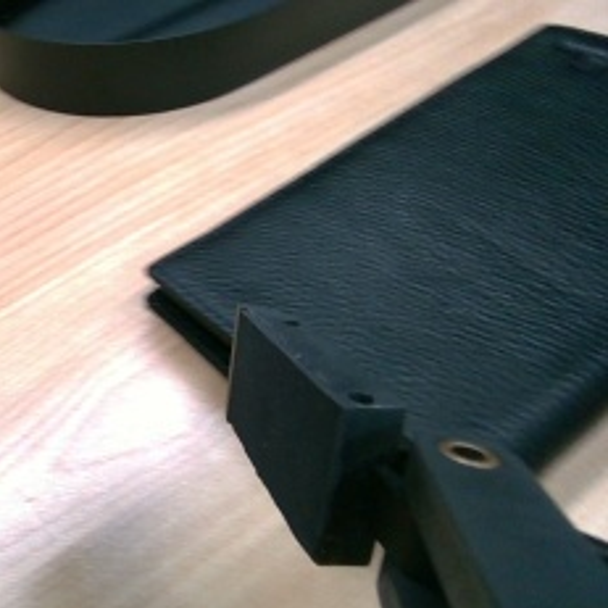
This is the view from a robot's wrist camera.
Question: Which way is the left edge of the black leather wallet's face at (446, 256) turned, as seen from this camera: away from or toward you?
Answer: toward

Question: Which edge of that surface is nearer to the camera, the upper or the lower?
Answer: lower

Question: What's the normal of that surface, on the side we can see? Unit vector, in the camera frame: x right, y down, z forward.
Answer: (0.14, -0.61, -0.78)

